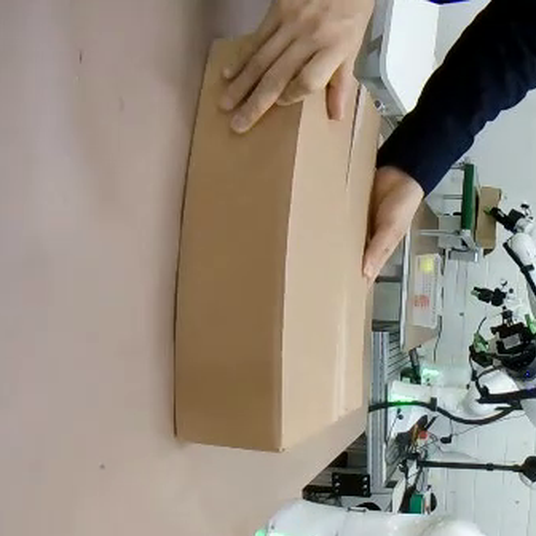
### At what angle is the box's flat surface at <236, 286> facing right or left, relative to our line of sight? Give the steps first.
Normal (right, down, forward): [-0.41, -0.06, -0.91]
Result: left by 27°

